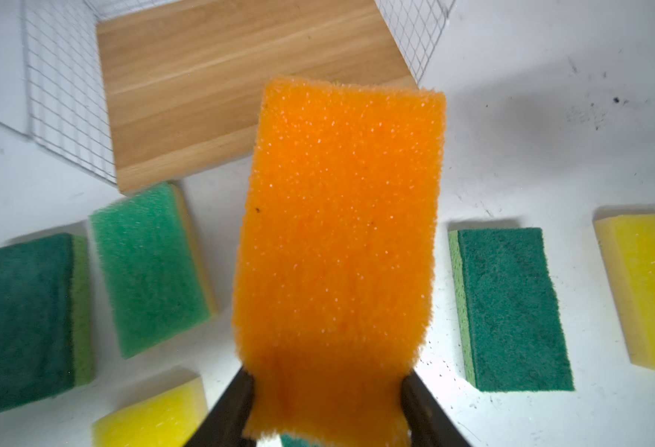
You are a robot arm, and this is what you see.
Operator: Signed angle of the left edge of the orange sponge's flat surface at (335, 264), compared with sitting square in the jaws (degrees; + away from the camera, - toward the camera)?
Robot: 0
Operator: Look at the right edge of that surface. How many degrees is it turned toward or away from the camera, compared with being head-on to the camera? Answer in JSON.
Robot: {"direction": "away", "degrees": 3}
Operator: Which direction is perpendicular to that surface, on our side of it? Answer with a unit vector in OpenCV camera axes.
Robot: (0.02, -0.15, -0.99)
